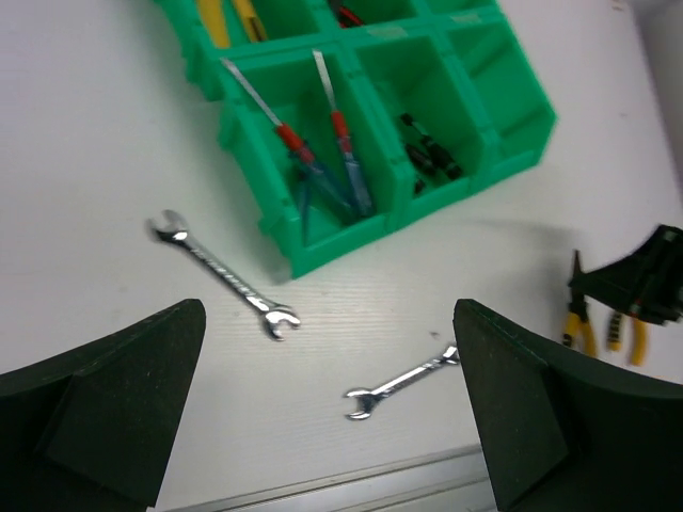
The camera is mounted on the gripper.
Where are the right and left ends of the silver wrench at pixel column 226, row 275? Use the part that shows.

column 294, row 333 and column 154, row 214

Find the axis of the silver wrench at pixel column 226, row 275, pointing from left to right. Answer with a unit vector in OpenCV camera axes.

(0.73, 0.67, 0.15)

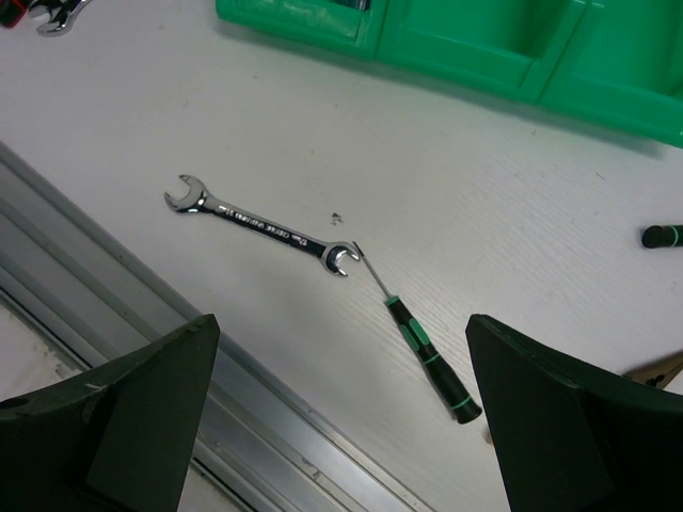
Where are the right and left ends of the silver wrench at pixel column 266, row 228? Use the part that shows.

column 357, row 265 and column 167, row 187

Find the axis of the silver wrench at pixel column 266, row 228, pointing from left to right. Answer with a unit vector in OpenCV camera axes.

(0.92, 0.38, -0.04)

